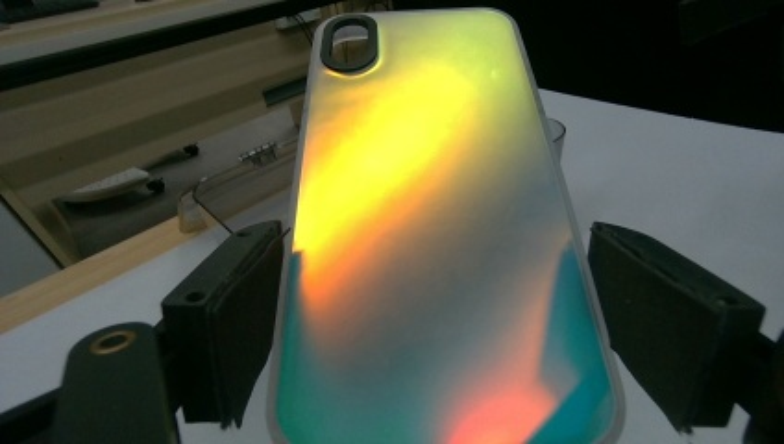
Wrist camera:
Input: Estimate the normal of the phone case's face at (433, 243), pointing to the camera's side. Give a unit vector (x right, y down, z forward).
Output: [-0.04, -0.44, -0.90]
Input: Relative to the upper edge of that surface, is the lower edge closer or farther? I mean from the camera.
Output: closer
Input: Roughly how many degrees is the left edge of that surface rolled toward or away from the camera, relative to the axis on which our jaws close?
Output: 2 deg away
